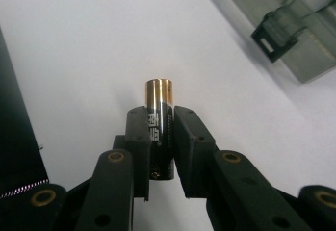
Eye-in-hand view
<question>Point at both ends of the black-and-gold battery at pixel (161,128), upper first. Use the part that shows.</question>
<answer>(158,79) and (163,179)</answer>
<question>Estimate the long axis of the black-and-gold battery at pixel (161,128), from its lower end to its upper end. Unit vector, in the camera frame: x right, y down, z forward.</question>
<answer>(-0.06, -1.00, 0.05)</answer>
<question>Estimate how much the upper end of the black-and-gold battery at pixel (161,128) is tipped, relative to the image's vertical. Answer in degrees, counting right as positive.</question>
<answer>-3</answer>
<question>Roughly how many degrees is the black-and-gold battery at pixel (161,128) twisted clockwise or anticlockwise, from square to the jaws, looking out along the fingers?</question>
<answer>anticlockwise by 3 deg</answer>
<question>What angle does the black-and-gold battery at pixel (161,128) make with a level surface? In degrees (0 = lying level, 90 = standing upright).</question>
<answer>13 deg</answer>
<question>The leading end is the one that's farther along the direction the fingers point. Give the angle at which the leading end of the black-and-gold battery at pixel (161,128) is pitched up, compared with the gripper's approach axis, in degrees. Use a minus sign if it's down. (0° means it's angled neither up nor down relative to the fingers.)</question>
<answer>69</answer>
